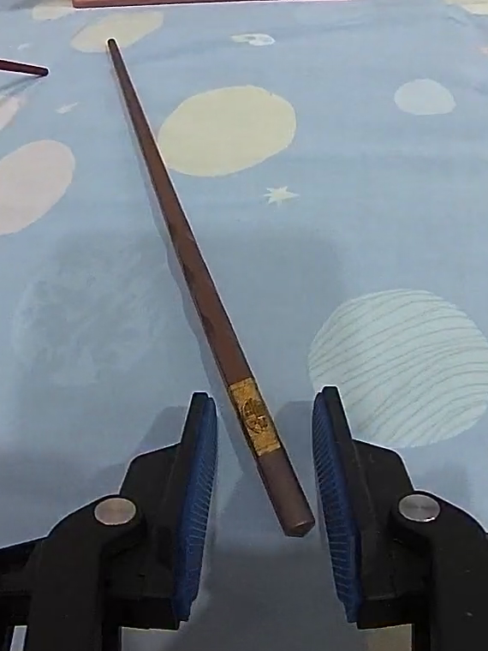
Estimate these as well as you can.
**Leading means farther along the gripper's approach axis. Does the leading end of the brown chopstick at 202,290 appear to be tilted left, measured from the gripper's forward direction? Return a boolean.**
True

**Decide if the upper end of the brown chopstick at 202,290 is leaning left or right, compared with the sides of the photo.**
Left

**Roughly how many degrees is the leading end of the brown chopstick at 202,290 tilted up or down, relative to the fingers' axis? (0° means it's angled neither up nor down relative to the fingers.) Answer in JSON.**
{"direction": "up", "degrees": 37}

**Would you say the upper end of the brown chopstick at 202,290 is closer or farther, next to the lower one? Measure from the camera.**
Farther

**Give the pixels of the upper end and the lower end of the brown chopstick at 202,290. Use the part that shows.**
110,40 and 304,536

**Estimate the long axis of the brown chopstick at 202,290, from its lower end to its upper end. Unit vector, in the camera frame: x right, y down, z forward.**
x=-0.34, y=-0.79, z=0.52

